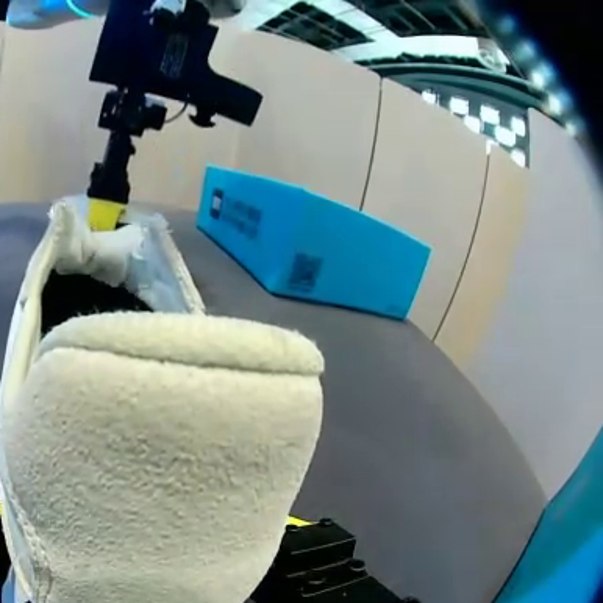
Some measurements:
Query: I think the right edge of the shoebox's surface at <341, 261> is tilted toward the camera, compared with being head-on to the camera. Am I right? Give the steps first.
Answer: Normal (right, down, forward): [0.50, 0.45, -0.74]
Result: No.
